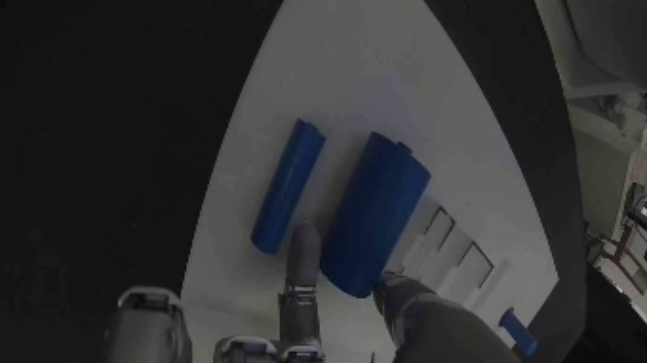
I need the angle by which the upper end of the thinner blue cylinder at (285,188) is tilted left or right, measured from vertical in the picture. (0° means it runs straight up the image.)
right by 22 degrees
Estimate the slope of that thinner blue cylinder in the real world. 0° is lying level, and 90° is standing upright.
3 degrees
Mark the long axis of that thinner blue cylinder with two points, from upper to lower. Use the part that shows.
(312,125) and (261,251)
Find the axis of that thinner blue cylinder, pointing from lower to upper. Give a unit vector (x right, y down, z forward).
[0.48, -0.87, -0.07]
